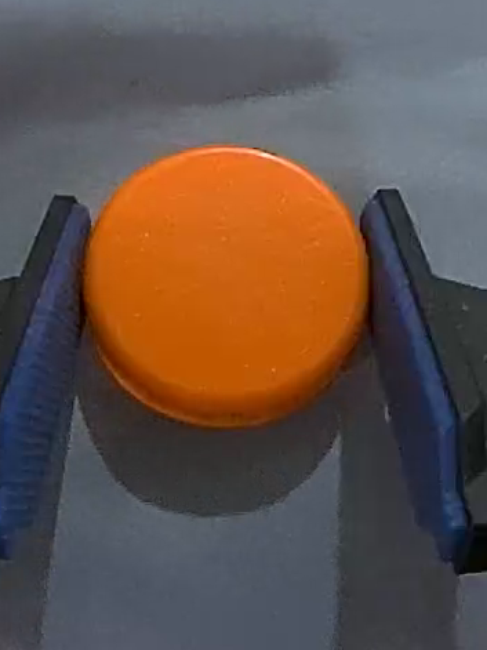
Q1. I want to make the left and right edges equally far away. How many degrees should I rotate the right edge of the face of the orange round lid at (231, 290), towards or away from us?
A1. turn it towards us by 3 degrees

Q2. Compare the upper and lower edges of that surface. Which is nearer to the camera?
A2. the lower edge

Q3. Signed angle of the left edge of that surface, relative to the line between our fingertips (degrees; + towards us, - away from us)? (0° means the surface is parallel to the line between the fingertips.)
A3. 2

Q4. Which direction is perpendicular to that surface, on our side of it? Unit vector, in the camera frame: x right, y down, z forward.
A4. [0.06, -0.27, -0.96]

